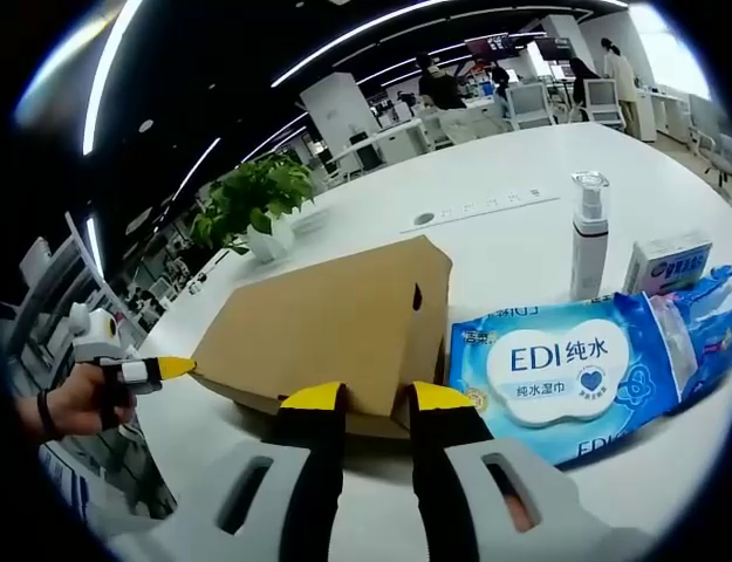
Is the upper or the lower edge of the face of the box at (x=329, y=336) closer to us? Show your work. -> Normal (right, down, forward): x=-0.47, y=-0.66, z=-0.58
Result: The lower edge.
